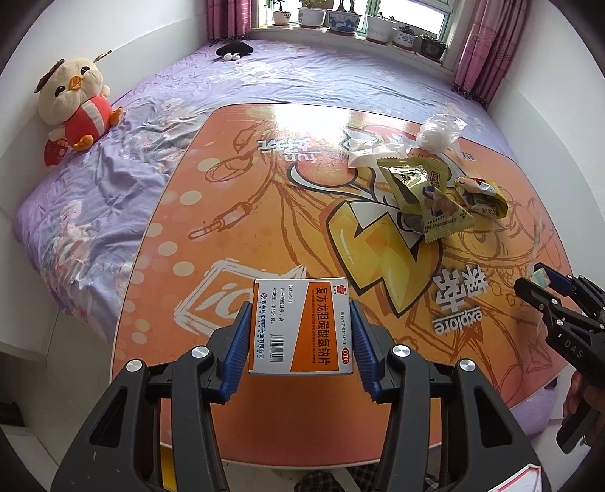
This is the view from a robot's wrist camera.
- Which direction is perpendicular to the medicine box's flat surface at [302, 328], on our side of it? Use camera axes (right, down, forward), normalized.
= (-0.03, -0.53, -0.85)
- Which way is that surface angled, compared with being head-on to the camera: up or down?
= up
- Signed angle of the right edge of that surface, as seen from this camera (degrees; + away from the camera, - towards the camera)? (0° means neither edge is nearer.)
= -2
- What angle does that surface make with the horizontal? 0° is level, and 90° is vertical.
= 5 deg
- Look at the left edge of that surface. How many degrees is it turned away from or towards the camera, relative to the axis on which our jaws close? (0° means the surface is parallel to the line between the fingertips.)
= 3 deg away
